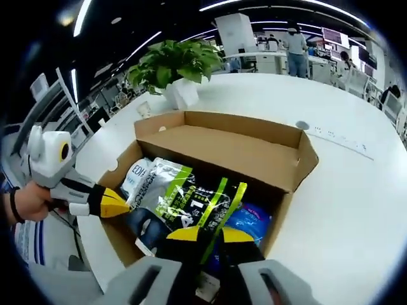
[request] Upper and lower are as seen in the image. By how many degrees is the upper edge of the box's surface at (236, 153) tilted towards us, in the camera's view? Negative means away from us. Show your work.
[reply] Normal (right, down, forward): [0.00, -0.93, -0.38]
Result: -68
